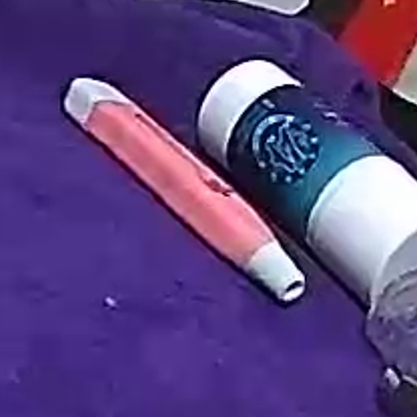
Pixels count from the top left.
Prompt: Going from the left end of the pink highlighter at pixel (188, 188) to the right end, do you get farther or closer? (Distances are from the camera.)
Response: Closer.

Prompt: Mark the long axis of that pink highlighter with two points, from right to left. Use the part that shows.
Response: (300, 297) and (70, 85)

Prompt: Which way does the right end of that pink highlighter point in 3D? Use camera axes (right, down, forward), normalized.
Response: [0.61, 0.57, -0.54]

